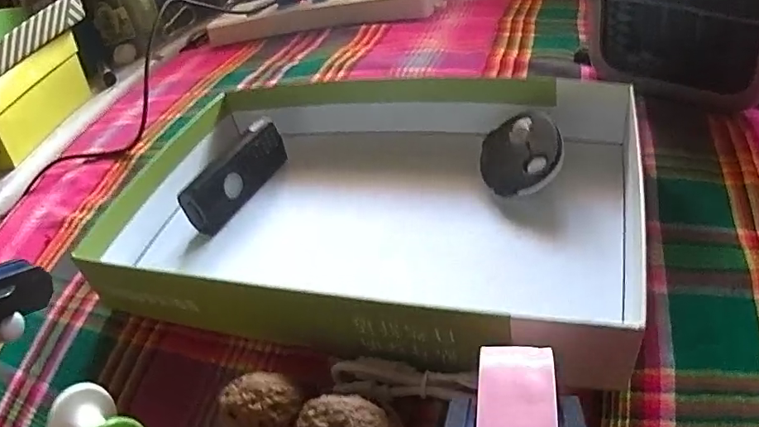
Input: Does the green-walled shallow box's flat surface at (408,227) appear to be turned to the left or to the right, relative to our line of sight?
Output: to the left
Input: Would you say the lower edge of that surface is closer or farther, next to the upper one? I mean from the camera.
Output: closer
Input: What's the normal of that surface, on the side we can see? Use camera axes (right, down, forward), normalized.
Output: x=-0.22, y=-0.75, z=-0.63
